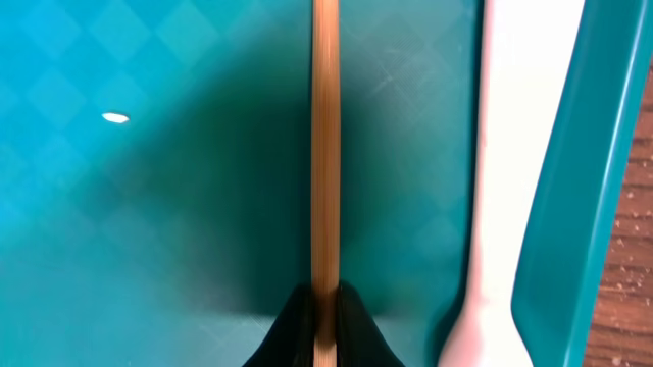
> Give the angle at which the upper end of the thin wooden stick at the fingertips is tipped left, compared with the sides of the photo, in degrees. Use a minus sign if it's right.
-1
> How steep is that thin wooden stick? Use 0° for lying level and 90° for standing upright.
4°
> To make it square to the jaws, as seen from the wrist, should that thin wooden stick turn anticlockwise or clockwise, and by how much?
0°
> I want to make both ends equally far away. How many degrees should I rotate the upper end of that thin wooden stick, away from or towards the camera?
Turn it 8° away from the camera
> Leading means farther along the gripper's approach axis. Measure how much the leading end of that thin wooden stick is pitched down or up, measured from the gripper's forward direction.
72° up
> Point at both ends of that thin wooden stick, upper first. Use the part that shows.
(x=327, y=0) and (x=324, y=366)
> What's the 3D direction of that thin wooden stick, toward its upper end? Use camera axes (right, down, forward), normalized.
(0.01, -0.99, -0.11)
